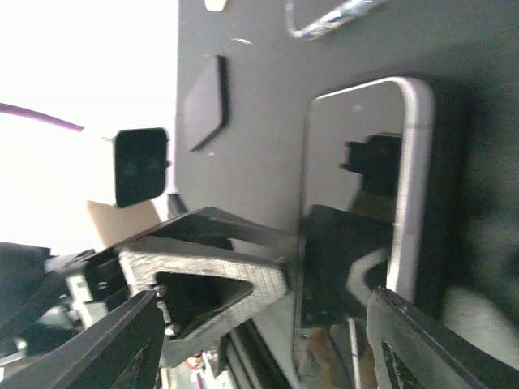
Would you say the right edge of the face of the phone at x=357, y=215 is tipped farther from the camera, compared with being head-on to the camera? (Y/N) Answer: N
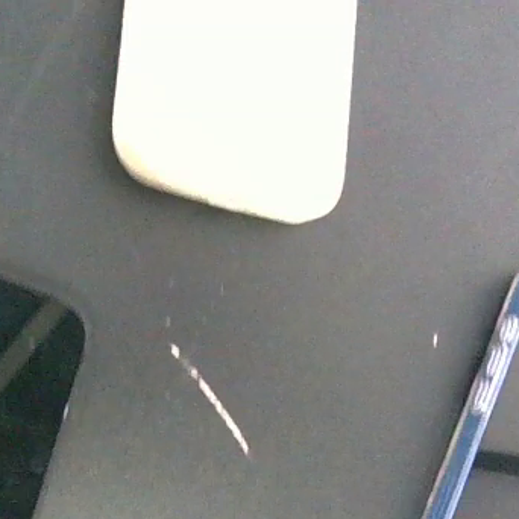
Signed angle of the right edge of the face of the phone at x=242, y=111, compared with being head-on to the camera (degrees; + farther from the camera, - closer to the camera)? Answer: 35
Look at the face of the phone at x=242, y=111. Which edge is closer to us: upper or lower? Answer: the lower edge
